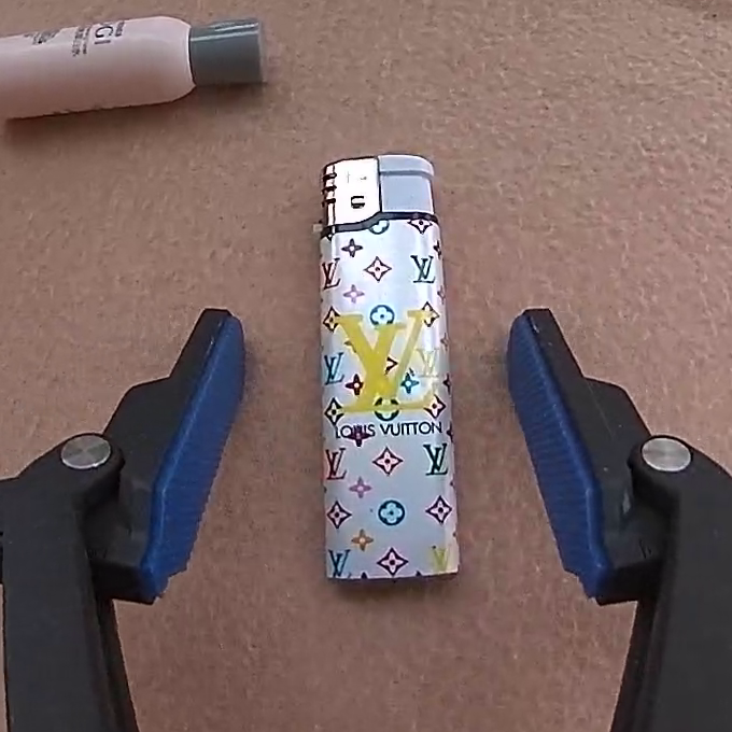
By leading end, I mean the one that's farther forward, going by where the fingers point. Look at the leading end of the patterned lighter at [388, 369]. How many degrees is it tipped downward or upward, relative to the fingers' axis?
47 deg up.

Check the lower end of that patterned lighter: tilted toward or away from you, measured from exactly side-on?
Toward.

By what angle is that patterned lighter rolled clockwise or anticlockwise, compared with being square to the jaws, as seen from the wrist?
1 deg clockwise.

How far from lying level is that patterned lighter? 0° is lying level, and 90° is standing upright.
3 deg.

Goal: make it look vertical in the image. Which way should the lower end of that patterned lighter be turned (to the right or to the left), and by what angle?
0 deg.

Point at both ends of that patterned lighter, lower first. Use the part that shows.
[386, 580] and [389, 155]

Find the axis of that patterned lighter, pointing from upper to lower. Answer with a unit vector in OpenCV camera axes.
x=-0.02, y=0.99, z=-0.17

